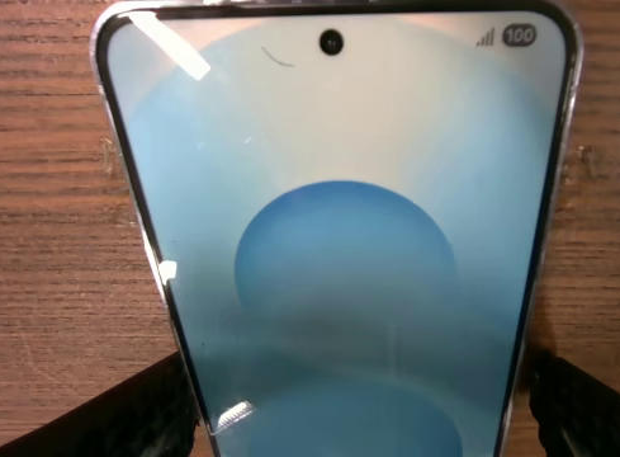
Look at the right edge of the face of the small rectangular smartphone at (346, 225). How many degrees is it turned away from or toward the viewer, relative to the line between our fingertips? 0°
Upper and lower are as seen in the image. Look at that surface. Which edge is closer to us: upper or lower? the upper edge
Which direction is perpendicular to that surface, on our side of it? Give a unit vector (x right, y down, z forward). (-0.14, 0.43, -0.89)
